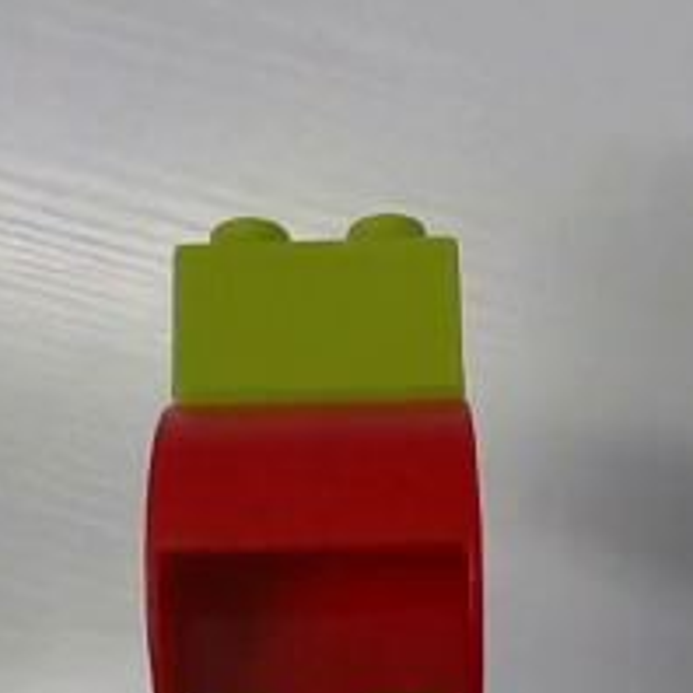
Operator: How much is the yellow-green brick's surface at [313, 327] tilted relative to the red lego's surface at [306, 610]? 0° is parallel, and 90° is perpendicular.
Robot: 14 degrees.
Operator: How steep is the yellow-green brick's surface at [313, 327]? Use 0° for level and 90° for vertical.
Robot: 22 degrees.
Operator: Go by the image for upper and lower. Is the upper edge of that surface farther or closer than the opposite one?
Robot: Farther.
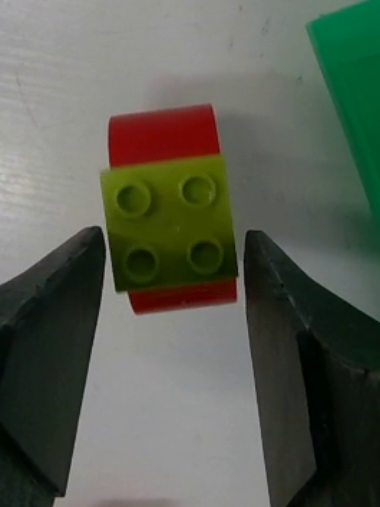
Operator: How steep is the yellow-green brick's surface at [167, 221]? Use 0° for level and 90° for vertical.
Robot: 5 degrees.
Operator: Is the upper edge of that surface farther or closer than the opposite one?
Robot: Closer.
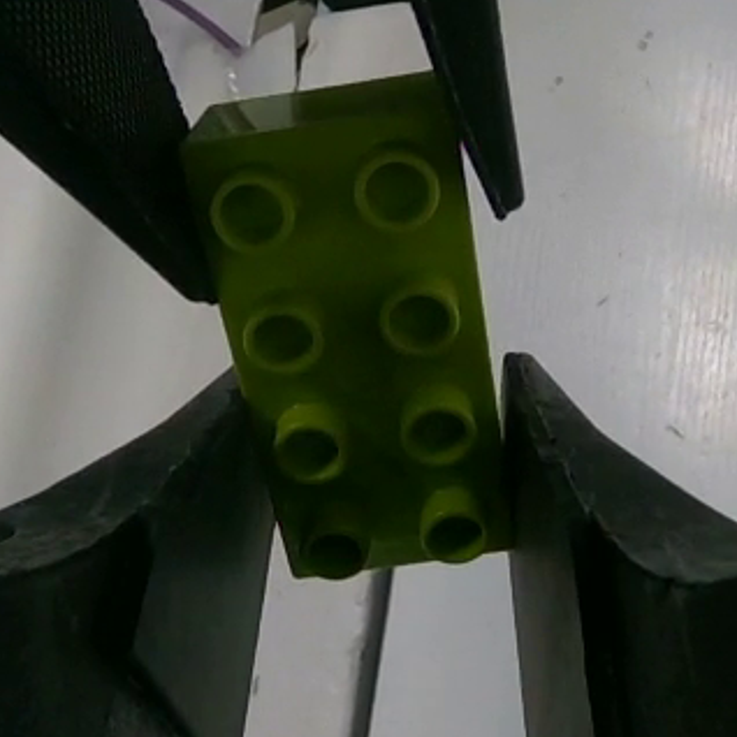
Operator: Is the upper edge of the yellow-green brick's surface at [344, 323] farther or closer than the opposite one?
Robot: Closer.
